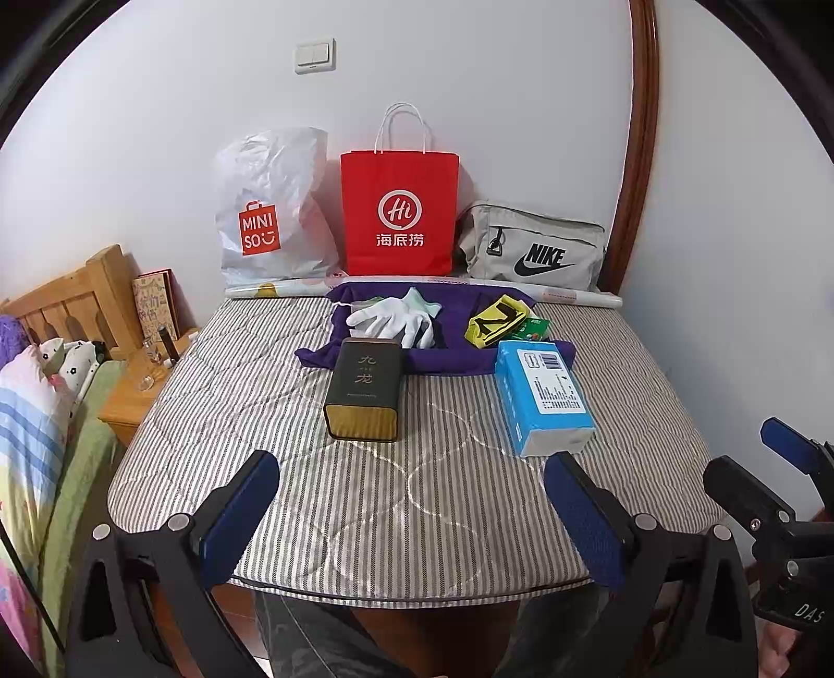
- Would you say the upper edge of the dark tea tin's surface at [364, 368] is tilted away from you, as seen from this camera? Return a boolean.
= true
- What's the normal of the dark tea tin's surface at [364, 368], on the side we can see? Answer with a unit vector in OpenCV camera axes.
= x=0.05, y=-0.80, z=-0.60
